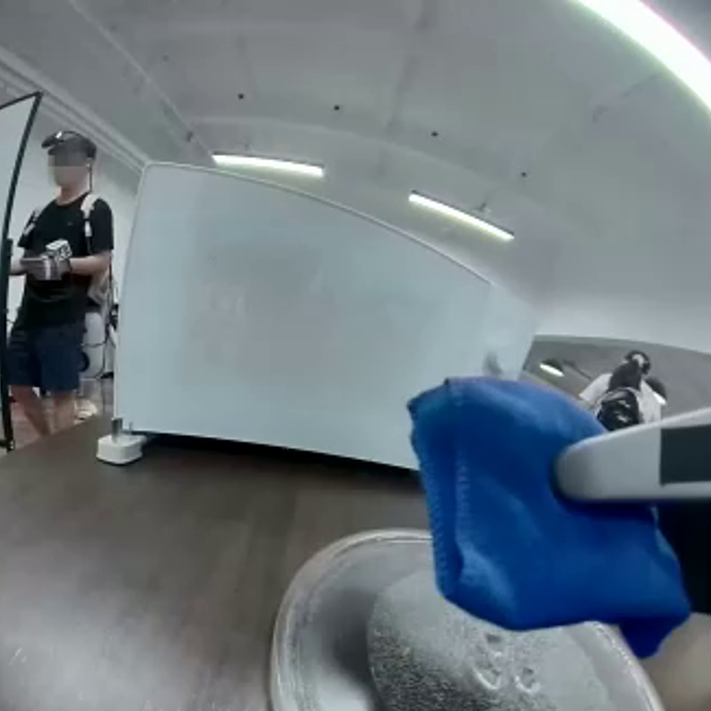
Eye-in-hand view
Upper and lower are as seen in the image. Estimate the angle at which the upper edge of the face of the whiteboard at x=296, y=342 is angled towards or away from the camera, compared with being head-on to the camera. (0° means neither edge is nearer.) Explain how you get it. Normal (right, down, forward): (0.39, 0.11, -0.92)
Result: towards by 3°
